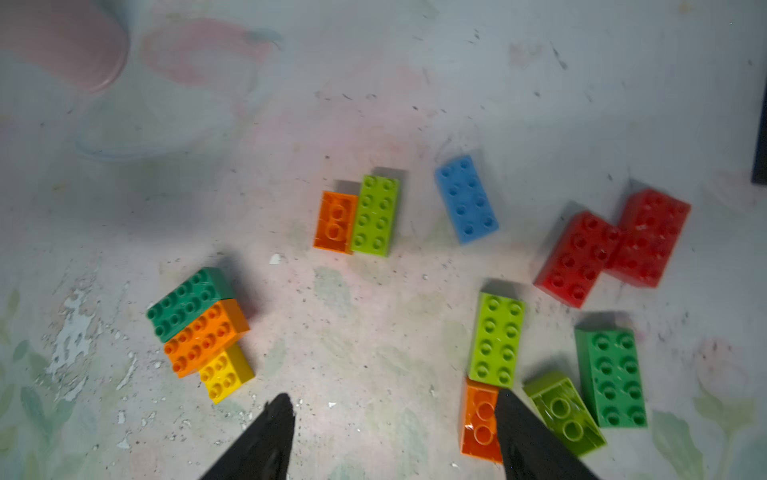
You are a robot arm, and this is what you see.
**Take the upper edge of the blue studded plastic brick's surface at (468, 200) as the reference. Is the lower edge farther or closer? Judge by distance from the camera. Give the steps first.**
Normal (right, down, forward): (-0.22, -0.12, -0.97)
Result: closer

